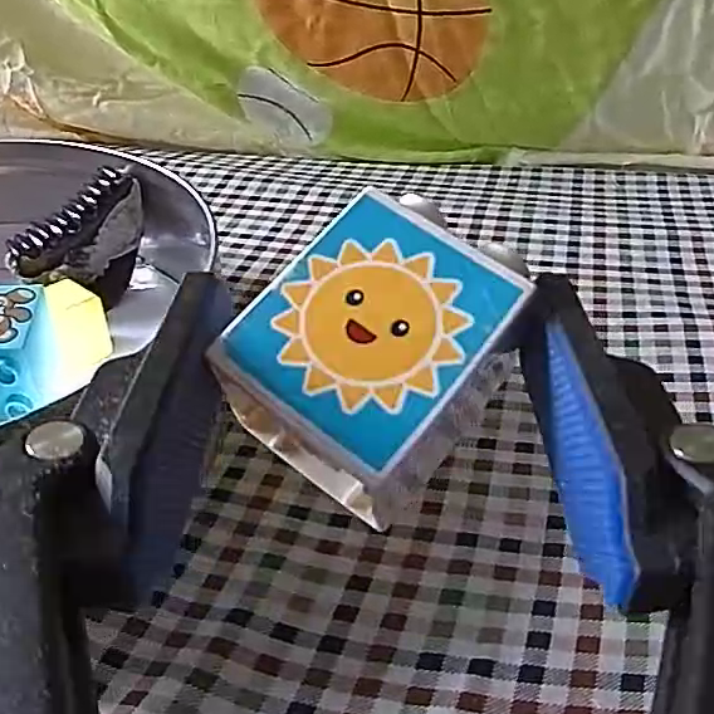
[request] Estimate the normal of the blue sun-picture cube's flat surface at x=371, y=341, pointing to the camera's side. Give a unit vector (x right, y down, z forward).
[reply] x=-0.07, y=-0.39, z=-0.92
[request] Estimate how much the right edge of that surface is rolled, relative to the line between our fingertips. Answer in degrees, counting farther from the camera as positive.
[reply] -3
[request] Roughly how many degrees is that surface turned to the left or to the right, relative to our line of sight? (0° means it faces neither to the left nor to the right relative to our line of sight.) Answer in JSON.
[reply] {"direction": "left", "degrees": 3}
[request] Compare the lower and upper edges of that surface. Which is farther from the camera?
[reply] upper
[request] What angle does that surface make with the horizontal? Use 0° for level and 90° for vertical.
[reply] 32 degrees
